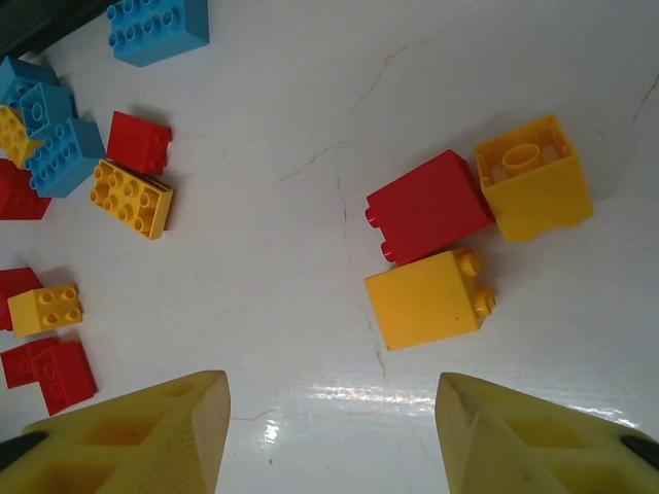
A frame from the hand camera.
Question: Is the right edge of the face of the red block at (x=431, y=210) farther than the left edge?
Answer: no

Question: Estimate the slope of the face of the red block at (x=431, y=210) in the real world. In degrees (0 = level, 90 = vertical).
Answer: 1°

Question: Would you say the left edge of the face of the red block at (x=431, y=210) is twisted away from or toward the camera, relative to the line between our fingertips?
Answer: away

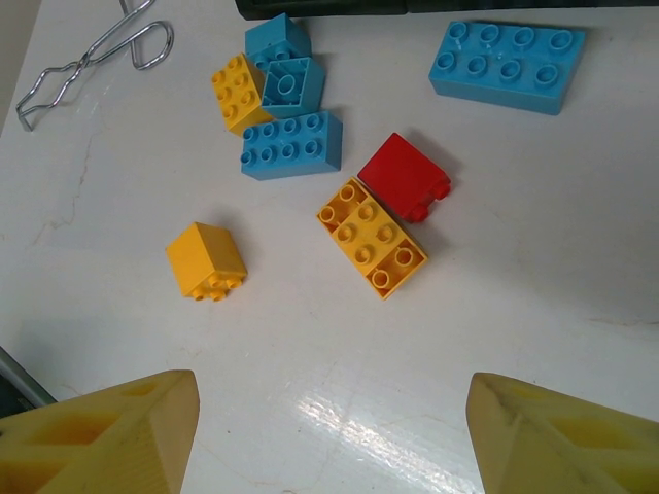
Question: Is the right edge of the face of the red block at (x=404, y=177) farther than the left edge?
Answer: no

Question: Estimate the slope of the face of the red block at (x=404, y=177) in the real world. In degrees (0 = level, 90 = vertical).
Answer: 1°

